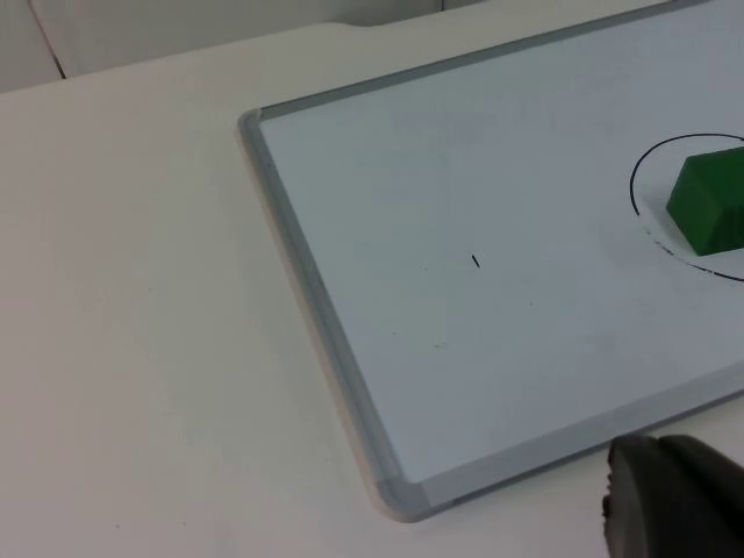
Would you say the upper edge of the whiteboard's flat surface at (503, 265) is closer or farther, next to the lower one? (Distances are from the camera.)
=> Farther.
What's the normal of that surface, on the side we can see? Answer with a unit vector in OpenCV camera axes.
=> (-0.06, -0.65, -0.76)
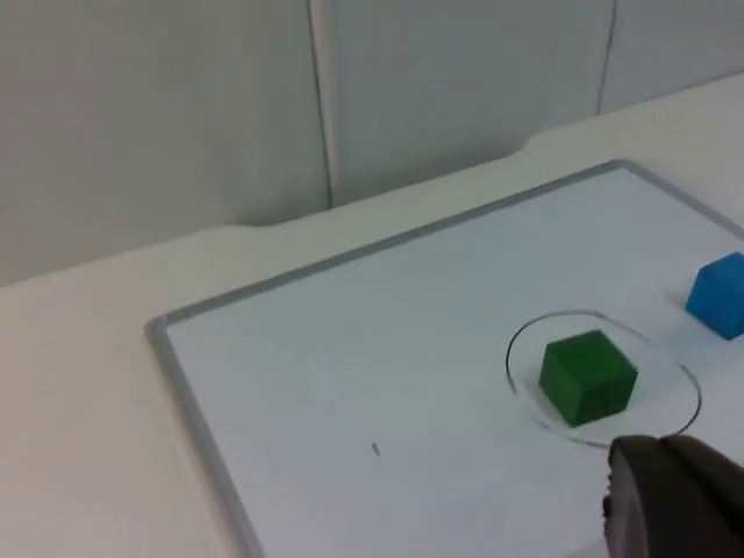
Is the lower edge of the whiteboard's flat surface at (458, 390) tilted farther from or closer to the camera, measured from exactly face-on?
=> Closer.
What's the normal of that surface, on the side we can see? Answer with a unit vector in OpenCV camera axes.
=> (-0.03, -0.78, -0.62)
